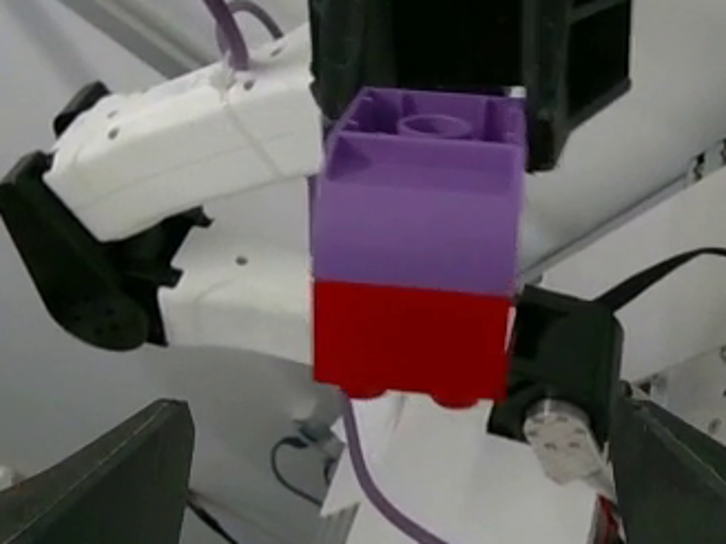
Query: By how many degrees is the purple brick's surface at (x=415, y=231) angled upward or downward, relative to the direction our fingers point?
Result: 38° up
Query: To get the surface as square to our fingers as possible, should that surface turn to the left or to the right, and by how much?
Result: Turn it 8° right
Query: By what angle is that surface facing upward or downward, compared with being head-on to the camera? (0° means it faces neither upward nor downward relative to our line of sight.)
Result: 7° down
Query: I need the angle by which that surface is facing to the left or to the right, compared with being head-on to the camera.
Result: 6° left
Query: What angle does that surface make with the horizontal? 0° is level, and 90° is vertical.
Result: 74°
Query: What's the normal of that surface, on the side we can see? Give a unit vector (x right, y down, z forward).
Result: [-0.16, 0.17, -0.97]
